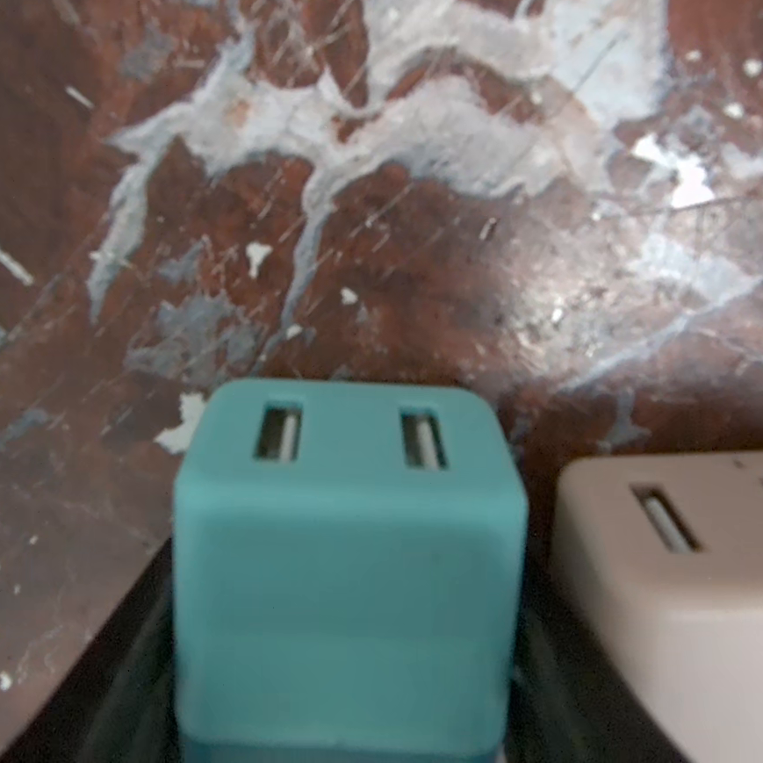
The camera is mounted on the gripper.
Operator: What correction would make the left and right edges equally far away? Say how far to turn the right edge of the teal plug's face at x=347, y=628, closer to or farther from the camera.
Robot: 0°
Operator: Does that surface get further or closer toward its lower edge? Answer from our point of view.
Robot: Further
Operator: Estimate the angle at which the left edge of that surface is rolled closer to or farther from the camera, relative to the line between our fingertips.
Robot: 1° farther
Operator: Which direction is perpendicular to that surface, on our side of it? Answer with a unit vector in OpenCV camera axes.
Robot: [0.06, 0.37, -0.93]
